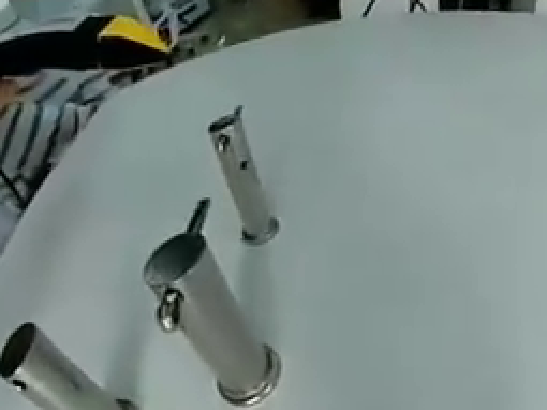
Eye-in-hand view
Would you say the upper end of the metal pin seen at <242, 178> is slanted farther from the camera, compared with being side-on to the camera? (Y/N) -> N
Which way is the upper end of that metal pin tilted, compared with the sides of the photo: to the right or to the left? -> Left.
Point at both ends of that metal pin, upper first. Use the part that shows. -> <220, 115> and <266, 241>
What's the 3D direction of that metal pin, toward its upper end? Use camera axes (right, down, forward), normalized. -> x=-0.28, y=-0.76, z=-0.59
